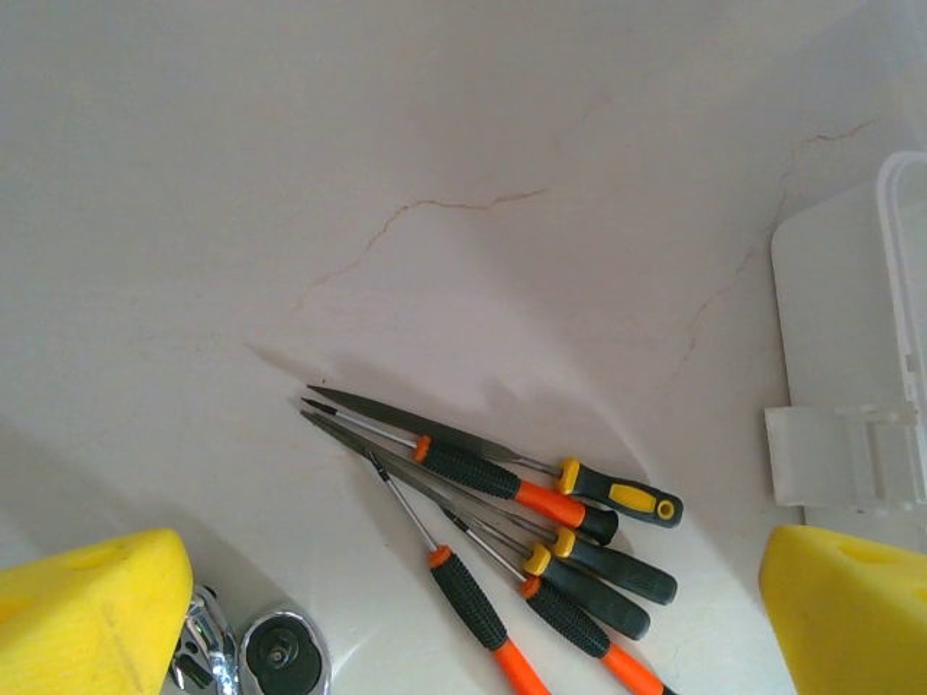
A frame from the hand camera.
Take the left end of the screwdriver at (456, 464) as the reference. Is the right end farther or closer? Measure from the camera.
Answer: Farther
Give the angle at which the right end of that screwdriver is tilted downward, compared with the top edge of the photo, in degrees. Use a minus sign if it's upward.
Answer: 23
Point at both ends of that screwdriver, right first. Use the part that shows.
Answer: (616, 531) and (303, 399)
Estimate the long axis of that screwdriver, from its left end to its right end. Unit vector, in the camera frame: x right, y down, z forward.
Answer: [0.90, 0.41, 0.12]
